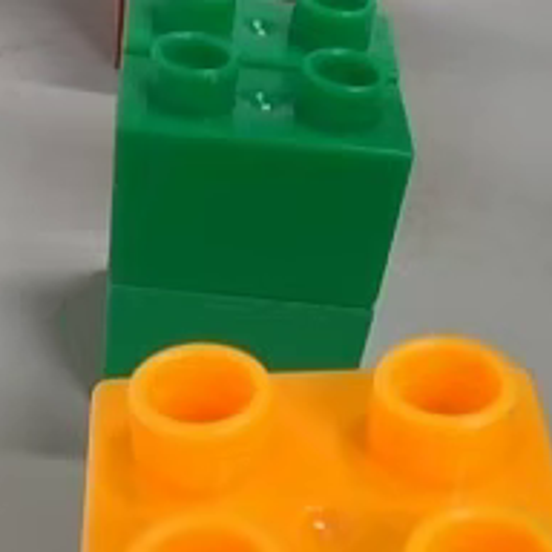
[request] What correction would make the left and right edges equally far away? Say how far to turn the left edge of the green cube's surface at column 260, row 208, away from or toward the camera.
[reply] turn it away from the camera by 3 degrees
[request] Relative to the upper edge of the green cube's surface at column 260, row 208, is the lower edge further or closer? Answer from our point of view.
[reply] further
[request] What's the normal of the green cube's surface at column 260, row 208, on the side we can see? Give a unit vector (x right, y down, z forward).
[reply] [0.06, 0.51, -0.86]
